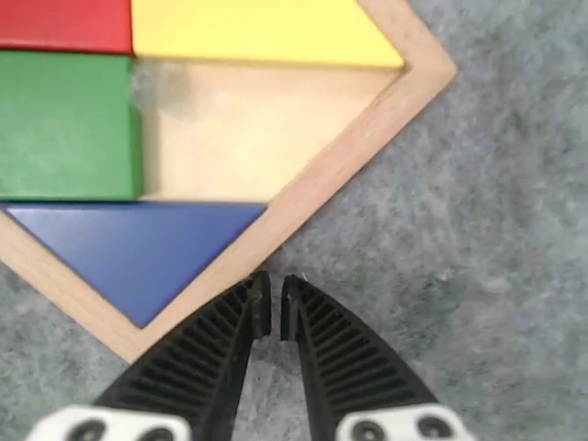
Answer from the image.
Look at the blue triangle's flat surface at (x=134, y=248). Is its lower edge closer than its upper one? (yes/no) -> no
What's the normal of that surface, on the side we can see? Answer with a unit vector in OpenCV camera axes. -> [0.10, 0.13, -0.99]
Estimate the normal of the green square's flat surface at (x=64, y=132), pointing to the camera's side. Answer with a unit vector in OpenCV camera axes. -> [0.11, 0.14, -0.98]
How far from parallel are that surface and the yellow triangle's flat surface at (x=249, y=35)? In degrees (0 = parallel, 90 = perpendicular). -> 4 degrees
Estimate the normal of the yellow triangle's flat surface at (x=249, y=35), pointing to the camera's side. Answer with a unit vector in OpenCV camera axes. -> [0.11, 0.21, -0.97]
